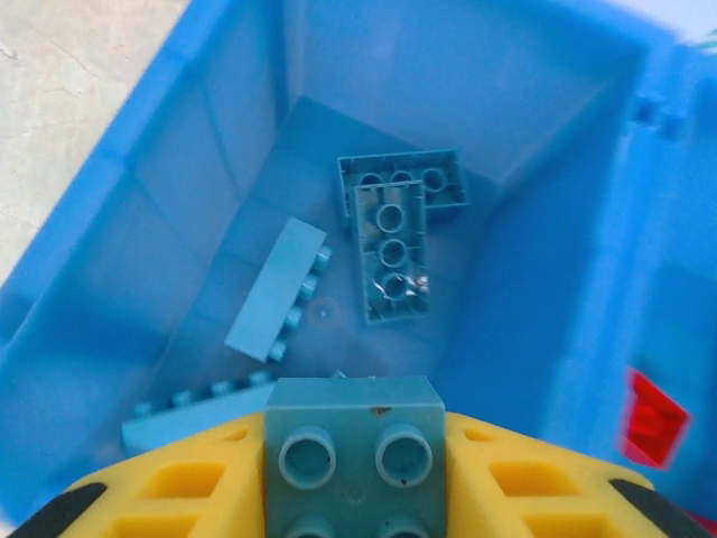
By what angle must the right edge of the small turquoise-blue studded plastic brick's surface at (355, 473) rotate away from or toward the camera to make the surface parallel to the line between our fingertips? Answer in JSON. {"turn": "toward", "degrees": 1}
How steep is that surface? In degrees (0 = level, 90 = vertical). 15°
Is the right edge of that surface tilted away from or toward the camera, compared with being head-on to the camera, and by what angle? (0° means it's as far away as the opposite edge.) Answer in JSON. {"direction": "away", "degrees": 1}
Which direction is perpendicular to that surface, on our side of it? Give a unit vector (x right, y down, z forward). [0.03, 0.02, -1.00]
